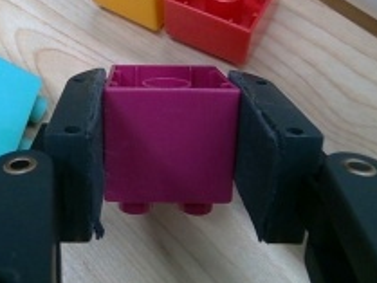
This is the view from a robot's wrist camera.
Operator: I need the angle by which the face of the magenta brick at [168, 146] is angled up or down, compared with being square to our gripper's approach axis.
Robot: 8° up
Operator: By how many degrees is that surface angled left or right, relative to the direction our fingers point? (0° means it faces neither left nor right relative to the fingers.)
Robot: 2° left
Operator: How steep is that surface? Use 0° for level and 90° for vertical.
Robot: 41°
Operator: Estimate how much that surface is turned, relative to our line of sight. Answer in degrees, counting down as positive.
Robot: 18
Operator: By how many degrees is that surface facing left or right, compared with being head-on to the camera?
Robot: 4° right
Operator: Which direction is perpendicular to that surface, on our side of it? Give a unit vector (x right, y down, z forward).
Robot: [0.11, 0.30, -0.95]
